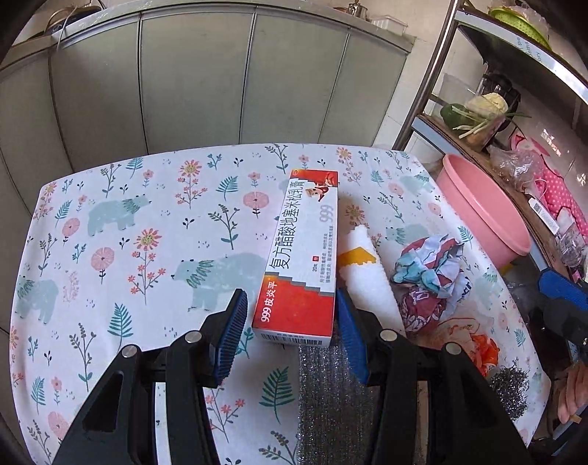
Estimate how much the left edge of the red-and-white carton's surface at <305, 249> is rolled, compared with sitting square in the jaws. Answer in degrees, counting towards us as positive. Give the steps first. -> Normal (right, down, forward): (-0.10, -0.64, -0.76)
Line between the fingertips: (1.00, 0.01, 0.02)
Result: -7
